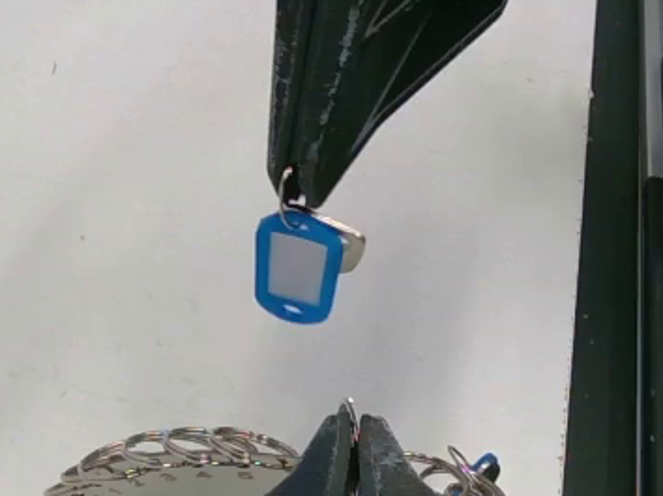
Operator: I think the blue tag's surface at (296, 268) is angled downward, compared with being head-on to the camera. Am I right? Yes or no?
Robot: Yes
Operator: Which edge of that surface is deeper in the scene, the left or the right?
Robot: The left edge
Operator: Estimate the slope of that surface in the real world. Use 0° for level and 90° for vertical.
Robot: 75 degrees
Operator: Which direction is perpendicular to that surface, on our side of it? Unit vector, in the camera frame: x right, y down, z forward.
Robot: x=-0.32, y=0.48, z=-0.82
